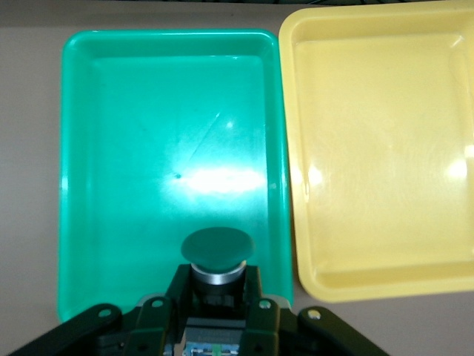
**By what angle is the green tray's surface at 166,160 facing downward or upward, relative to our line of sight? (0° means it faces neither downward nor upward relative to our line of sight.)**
8° upward

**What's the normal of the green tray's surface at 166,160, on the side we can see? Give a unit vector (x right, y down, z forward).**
(0.03, -0.08, -1.00)

